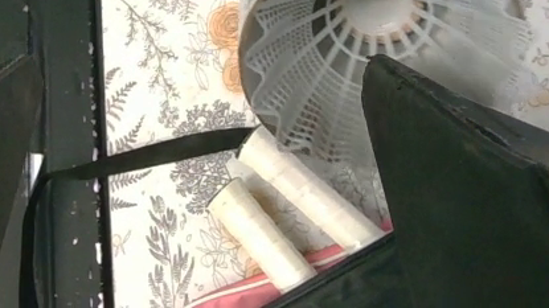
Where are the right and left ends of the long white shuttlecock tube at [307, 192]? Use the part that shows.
[372, 249] and [247, 141]

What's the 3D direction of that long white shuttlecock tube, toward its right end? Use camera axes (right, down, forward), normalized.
(0.77, 0.64, -0.09)

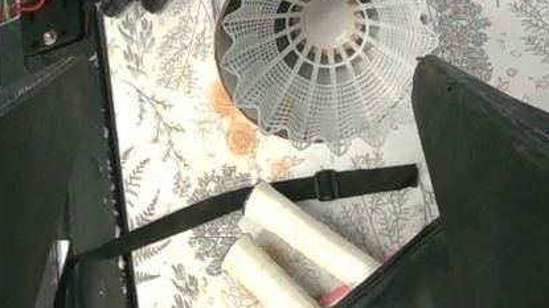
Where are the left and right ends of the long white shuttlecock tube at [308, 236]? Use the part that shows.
[249, 196] and [371, 280]

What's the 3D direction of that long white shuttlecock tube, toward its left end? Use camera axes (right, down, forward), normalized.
(-0.82, -0.51, 0.25)

